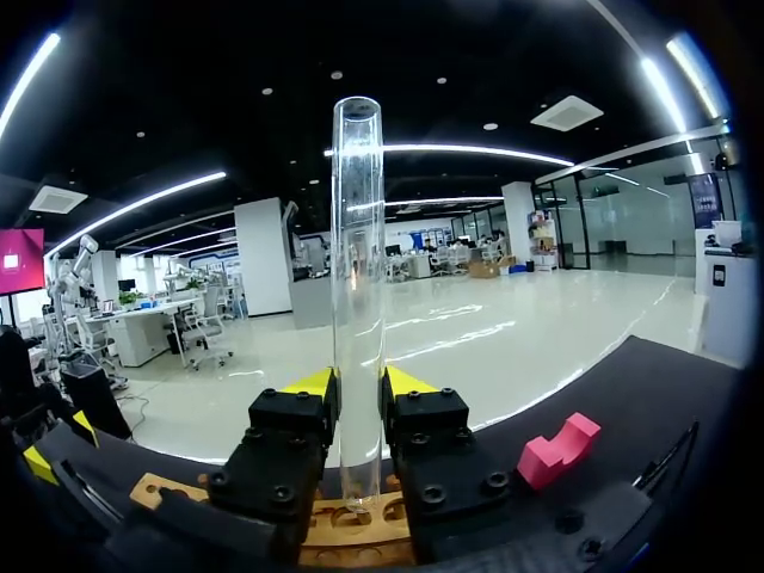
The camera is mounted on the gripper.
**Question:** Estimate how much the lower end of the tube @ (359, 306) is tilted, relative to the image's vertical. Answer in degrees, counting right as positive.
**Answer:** 0

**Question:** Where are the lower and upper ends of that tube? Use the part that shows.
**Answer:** (361, 512) and (360, 97)

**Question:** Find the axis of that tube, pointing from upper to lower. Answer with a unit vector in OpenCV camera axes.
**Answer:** x=0.00, y=1.00, z=0.06

